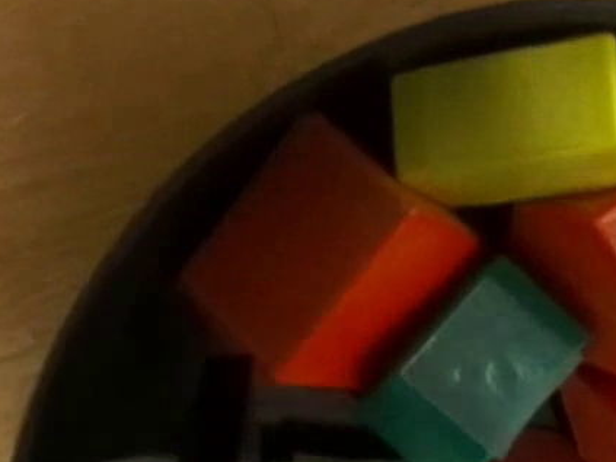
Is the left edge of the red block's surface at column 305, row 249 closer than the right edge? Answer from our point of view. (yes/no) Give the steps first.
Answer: Normal (right, down, forward): [-0.40, -0.14, -0.91]
Result: No
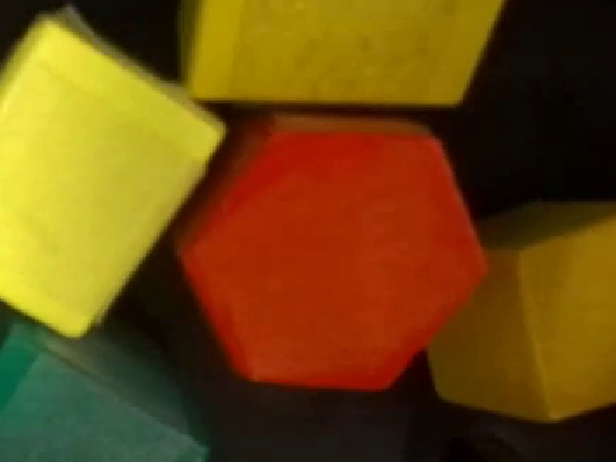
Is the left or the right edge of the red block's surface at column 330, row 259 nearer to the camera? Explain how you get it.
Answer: Normal (right, down, forward): [0.21, 0.28, -0.94]
Result: The left edge
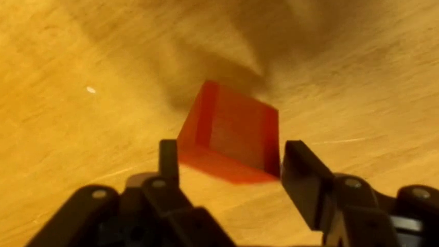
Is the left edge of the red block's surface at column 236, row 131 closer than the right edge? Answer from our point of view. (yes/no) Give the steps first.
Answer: Normal (right, down, forward): [0.47, -0.55, -0.69]
Result: Yes
